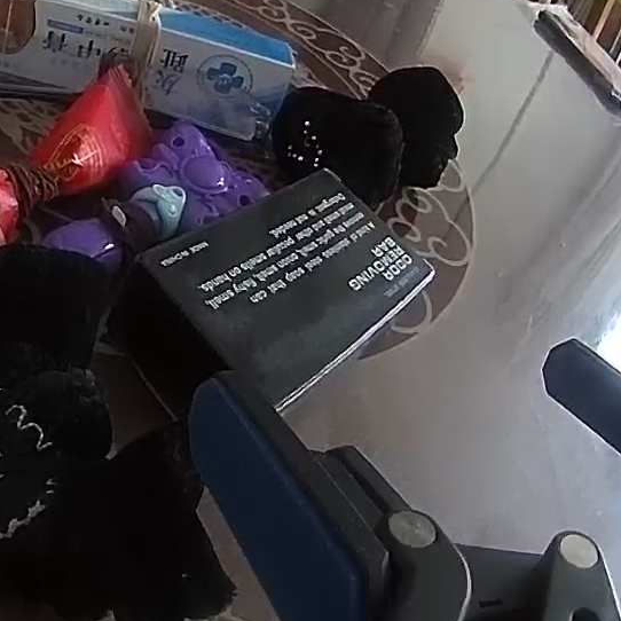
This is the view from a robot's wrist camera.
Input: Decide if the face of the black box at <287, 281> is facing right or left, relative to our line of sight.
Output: Right.
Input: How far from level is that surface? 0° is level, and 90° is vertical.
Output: 1 deg.
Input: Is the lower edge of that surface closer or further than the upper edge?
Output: Closer.
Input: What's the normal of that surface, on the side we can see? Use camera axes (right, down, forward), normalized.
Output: (0.45, -0.63, -0.64)
